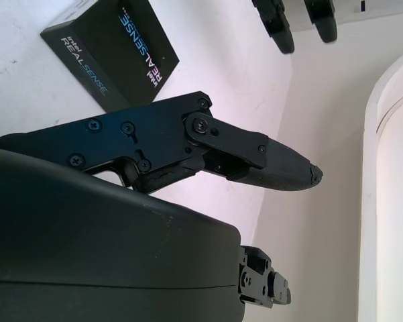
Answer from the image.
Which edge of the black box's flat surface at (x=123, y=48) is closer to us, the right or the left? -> left
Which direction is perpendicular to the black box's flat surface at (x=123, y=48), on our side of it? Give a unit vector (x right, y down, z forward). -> (0.86, 0.10, -0.51)
